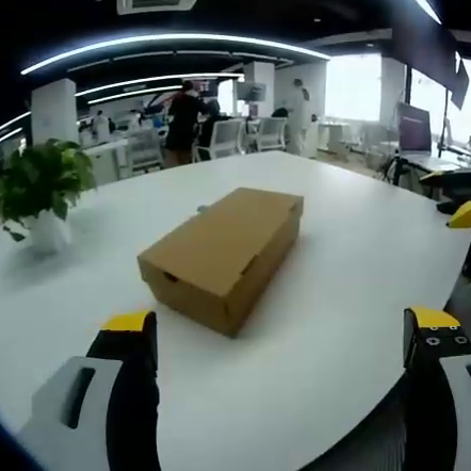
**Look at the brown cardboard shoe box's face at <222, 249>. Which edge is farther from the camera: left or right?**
Left

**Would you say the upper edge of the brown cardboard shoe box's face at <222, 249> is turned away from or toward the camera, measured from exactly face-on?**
Away

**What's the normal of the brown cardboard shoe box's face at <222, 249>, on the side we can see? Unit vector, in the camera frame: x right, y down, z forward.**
x=-0.07, y=-0.84, z=-0.53

